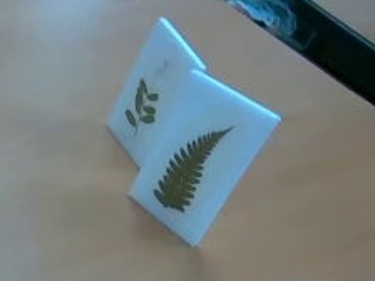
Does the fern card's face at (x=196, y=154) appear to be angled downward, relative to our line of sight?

Yes.

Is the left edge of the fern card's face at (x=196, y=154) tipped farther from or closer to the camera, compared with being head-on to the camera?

Farther.

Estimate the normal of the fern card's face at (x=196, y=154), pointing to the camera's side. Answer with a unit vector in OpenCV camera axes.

[-0.45, 0.22, -0.87]

